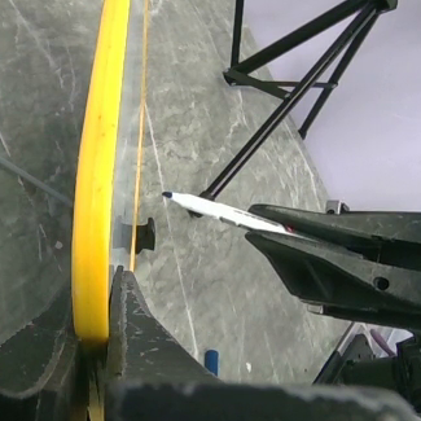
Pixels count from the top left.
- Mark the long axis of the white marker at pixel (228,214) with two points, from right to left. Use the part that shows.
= (297,235) and (162,194)
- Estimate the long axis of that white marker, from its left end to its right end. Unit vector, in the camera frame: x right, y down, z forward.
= (0.88, 0.27, 0.39)
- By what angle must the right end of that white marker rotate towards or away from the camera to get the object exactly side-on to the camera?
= Turn it 25° towards the camera
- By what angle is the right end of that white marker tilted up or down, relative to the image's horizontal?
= 17° down
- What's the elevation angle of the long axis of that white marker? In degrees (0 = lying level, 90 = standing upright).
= 23°
